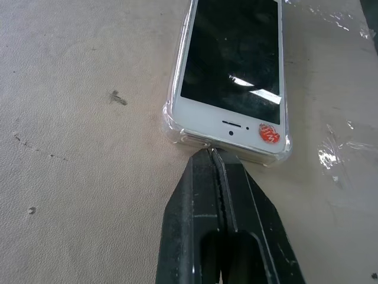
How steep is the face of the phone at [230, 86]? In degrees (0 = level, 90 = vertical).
5°
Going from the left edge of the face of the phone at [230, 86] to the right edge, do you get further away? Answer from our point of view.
Yes
